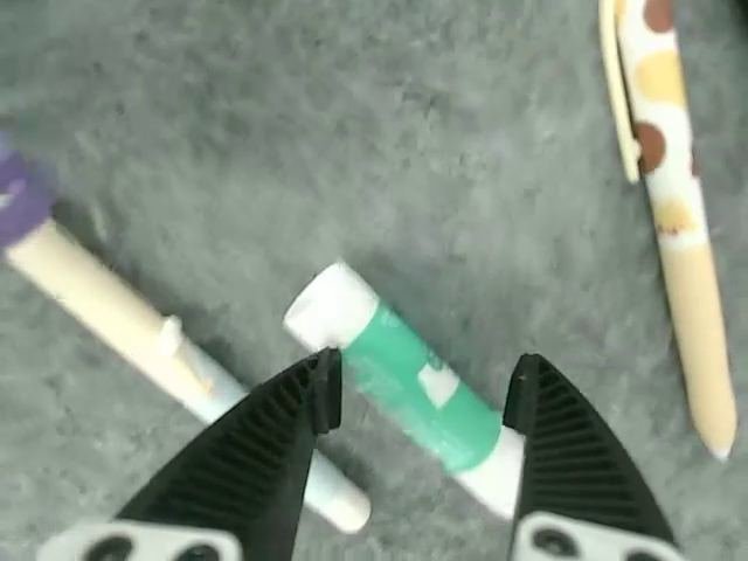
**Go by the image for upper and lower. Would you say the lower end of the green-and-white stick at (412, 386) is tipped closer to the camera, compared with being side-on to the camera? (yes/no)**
no

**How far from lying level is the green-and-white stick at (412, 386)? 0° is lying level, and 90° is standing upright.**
5 degrees

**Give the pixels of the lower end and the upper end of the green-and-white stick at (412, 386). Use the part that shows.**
(525, 504) and (311, 280)

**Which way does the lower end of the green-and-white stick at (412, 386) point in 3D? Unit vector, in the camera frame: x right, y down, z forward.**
x=0.67, y=0.72, z=0.19

